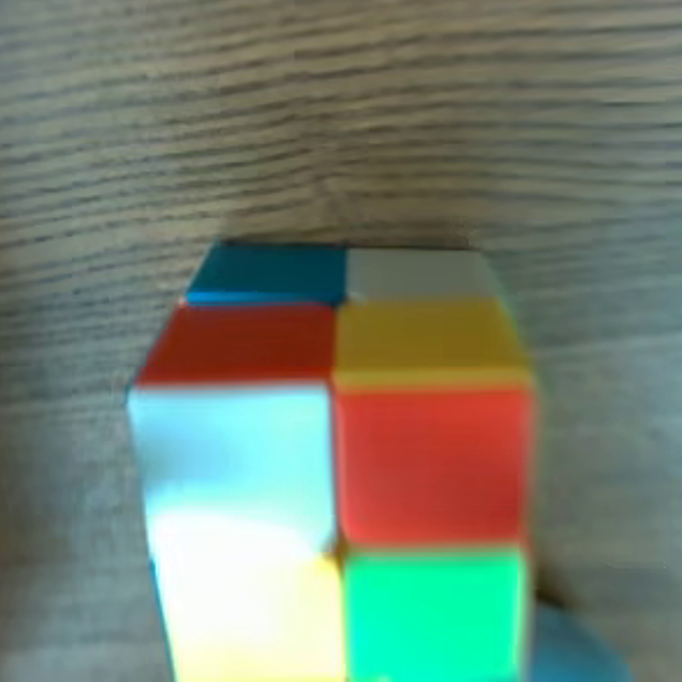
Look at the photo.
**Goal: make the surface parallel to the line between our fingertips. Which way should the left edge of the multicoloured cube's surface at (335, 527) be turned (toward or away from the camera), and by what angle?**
Turn it away from the camera by 1 degree

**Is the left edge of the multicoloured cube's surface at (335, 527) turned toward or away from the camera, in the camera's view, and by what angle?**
Away from the camera by 1 degree

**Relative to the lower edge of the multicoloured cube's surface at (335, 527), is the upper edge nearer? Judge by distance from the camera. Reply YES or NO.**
YES

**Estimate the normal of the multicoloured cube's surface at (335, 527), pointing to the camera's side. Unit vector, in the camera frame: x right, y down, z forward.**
[-0.01, 0.42, -0.91]

